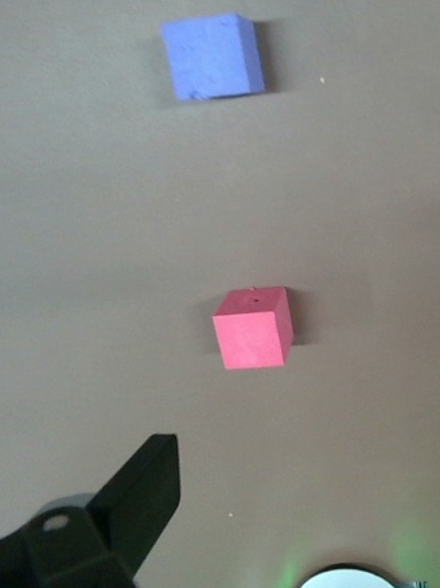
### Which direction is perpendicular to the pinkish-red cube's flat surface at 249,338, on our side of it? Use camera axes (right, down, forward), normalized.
x=-0.29, y=0.41, z=-0.87

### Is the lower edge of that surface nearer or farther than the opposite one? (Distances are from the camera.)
Farther

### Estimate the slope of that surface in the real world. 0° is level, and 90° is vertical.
1°

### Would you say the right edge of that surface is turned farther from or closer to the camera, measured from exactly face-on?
Closer

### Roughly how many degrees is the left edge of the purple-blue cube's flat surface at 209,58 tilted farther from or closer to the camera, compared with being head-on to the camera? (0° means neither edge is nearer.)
16° farther

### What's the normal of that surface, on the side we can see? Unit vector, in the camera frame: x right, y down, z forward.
x=-0.27, y=0.35, z=-0.90

